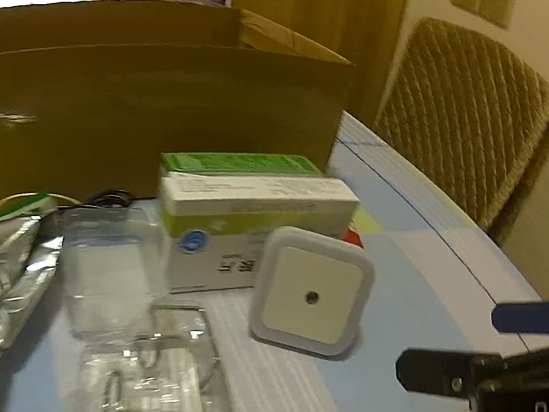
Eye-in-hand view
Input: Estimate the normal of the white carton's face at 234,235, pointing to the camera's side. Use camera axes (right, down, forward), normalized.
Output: (0.40, 0.56, -0.73)
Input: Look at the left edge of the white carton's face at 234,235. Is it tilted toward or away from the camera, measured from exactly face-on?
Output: toward
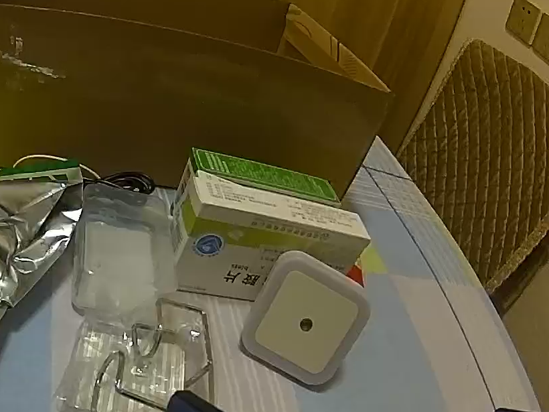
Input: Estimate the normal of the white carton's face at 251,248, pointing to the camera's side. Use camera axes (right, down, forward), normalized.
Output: (0.26, 0.65, -0.72)
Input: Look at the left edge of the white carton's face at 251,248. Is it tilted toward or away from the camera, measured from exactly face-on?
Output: toward
